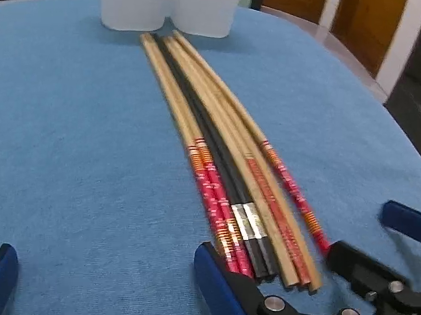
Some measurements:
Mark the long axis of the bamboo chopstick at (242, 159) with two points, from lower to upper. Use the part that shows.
(296, 289) and (169, 38)
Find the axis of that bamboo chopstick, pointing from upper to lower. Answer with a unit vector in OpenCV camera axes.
x=0.34, y=0.75, z=-0.57
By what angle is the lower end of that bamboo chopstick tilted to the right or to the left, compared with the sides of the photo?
To the right by 27 deg.
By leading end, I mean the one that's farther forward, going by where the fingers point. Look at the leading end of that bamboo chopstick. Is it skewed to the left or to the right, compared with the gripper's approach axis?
To the left.
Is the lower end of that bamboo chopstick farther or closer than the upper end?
Closer.
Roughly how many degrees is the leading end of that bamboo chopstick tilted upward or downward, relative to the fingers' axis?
Upward by 36 deg.
